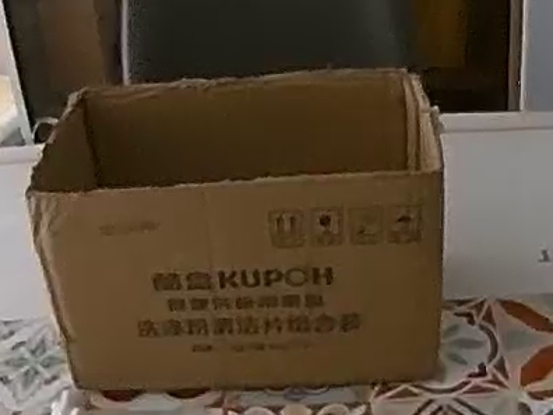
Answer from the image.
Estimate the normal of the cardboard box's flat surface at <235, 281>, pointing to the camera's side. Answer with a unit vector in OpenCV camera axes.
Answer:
x=-0.06, y=0.54, z=-0.84
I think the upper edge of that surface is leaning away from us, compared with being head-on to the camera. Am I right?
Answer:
No.
